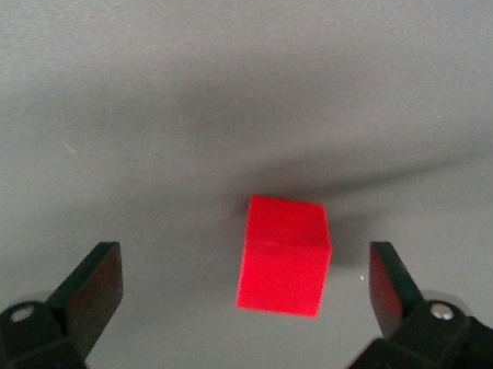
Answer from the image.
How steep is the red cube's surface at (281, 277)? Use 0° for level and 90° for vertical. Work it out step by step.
Normal (right, down, forward): x=-0.06, y=0.44, z=-0.89
Up: x=-0.06, y=0.45, z=-0.89
Result: 1 degree
